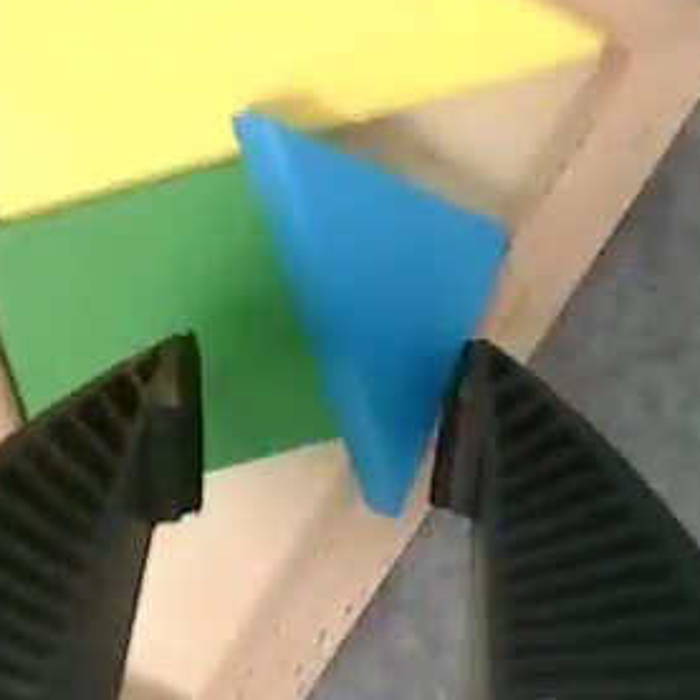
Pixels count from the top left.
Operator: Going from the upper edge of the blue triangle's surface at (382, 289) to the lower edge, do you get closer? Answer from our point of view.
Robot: No.
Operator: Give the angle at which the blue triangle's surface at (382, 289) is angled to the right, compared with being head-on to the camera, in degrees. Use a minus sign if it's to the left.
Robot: 21
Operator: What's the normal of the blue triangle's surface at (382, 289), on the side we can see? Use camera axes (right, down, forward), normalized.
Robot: (0.32, 0.19, -0.93)
